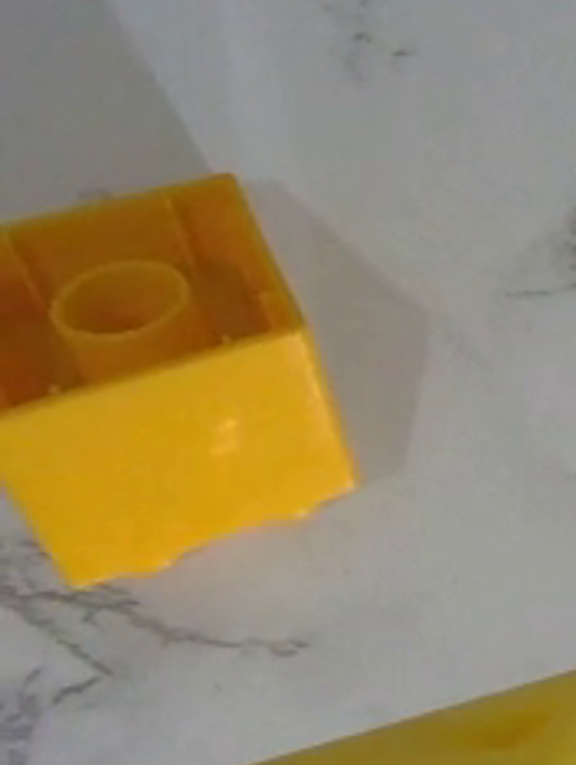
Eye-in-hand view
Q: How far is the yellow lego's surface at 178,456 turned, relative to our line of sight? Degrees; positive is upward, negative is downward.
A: -44
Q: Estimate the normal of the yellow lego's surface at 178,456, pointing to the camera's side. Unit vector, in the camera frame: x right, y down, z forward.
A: [0.24, 0.65, -0.72]
